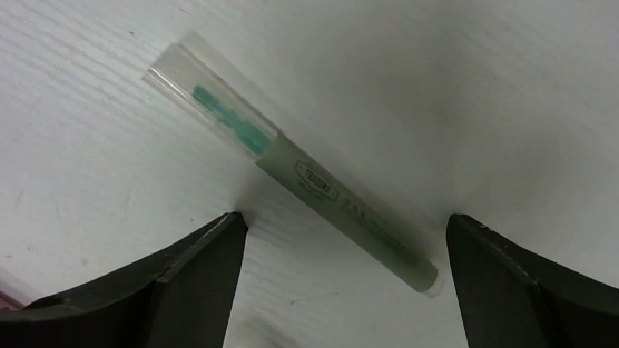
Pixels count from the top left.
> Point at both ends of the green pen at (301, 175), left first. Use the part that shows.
(160, 56) and (439, 289)
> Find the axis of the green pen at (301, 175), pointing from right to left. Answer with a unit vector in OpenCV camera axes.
[-0.74, -0.62, -0.26]
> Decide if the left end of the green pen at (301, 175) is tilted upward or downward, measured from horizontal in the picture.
upward
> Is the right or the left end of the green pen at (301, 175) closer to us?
the left end
